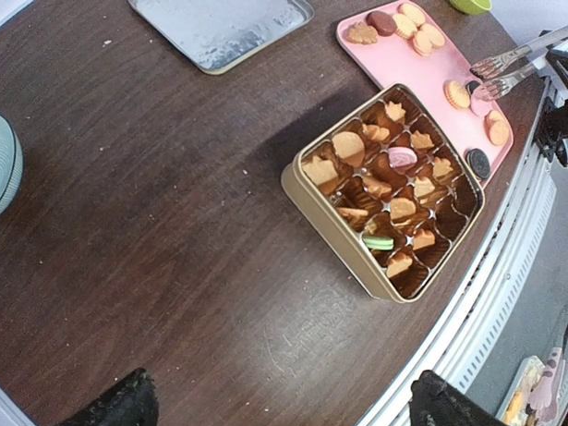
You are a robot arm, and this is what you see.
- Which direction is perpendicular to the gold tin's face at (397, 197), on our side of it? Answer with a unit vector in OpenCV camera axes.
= [0.27, -0.16, -0.95]
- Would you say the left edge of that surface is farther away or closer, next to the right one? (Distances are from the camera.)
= closer
